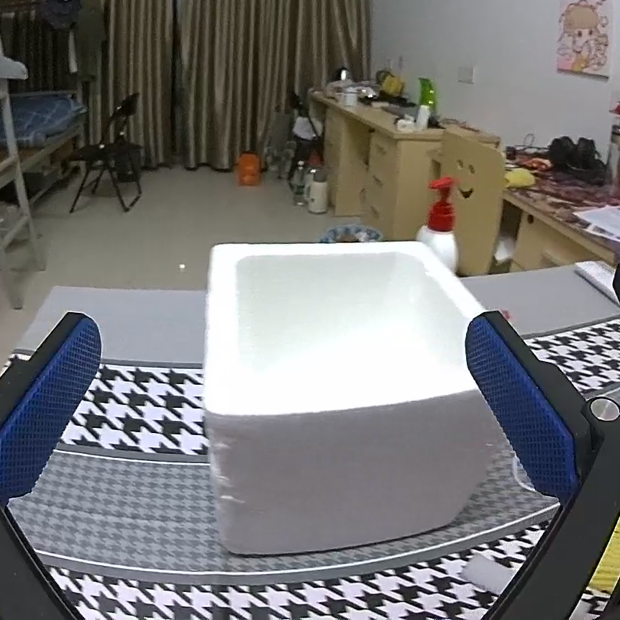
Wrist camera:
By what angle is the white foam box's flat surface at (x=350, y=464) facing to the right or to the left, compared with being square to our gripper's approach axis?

right by 5 degrees

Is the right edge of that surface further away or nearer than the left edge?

further away

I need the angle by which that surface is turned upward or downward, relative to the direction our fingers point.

down by 2 degrees

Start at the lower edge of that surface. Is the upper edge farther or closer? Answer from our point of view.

closer

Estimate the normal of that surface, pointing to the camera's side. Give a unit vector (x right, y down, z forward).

x=0.16, y=0.55, z=-0.82

